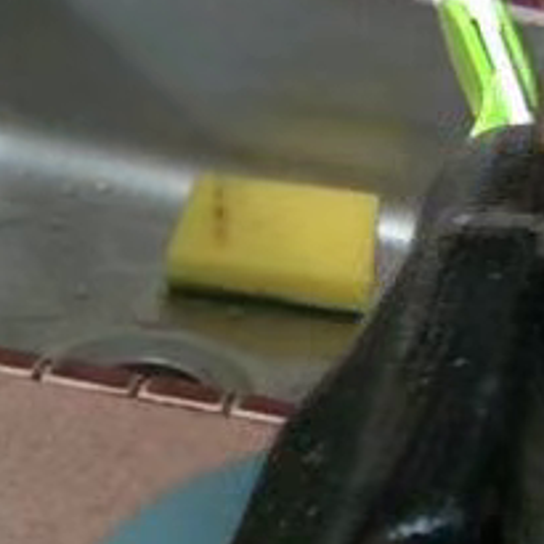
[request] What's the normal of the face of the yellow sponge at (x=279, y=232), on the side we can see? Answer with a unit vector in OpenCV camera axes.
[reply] (0.06, -0.67, -0.74)
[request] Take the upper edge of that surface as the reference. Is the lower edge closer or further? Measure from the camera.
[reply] Closer
